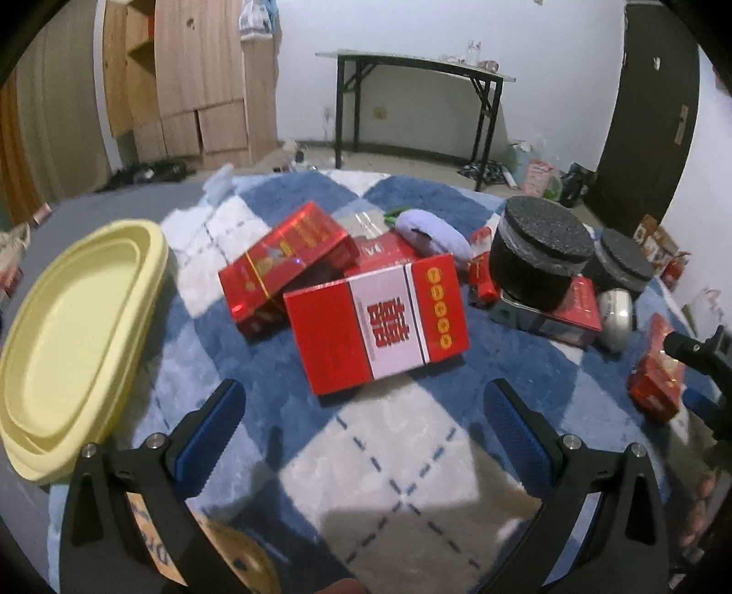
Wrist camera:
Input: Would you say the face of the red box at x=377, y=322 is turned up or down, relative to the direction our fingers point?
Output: Up.
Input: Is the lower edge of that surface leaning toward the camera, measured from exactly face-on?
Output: Nope.
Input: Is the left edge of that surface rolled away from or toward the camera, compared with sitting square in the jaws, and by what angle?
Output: Toward by 7 degrees.
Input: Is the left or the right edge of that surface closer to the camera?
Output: Left.
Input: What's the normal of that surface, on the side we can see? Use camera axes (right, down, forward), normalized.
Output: [0.14, 0.08, -0.99]
